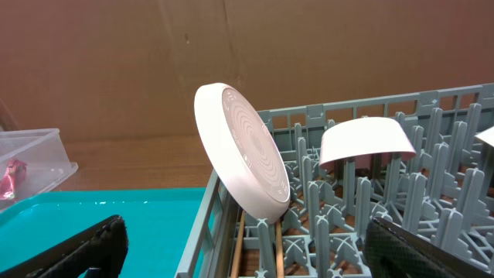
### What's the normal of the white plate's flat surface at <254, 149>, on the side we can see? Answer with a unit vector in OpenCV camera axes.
(0.84, -0.45, -0.31)

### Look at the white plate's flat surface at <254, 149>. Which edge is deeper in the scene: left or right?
right

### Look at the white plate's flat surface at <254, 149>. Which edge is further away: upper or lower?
upper

